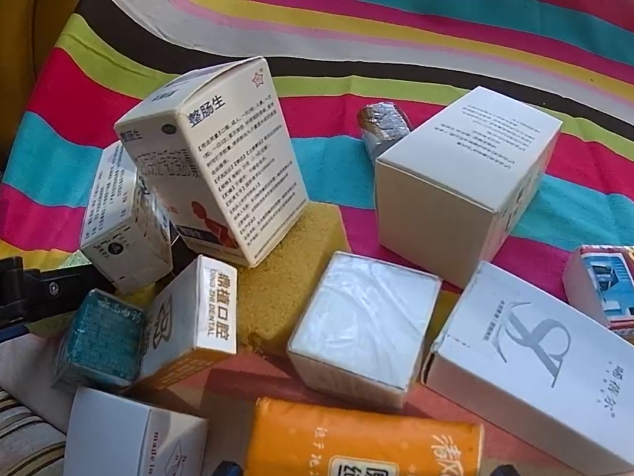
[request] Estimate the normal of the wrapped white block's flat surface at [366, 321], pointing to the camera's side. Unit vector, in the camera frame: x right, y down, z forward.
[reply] (-0.15, -0.65, -0.74)
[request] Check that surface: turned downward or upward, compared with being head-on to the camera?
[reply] upward
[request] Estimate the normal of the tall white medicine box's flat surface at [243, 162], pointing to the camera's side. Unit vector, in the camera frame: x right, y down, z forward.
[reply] (0.81, 0.23, -0.55)
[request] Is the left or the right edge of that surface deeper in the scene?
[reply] the right edge
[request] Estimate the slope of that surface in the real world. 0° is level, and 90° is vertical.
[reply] 83 degrees
